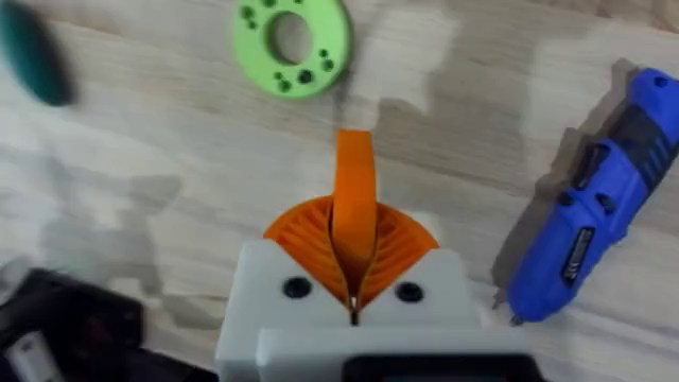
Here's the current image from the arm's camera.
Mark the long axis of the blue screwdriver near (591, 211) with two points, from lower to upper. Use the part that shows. (519, 328) and (675, 75)
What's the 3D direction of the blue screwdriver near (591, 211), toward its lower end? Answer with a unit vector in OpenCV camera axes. x=-0.31, y=0.88, z=0.35
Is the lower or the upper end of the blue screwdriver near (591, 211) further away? lower
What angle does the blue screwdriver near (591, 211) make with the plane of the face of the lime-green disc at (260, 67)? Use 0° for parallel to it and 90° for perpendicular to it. 6 degrees
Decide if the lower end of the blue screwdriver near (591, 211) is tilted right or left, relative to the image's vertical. left
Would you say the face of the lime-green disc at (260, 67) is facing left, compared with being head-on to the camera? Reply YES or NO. YES
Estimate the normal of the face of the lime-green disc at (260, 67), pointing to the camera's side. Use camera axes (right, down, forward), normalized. x=-0.20, y=0.40, z=-0.89
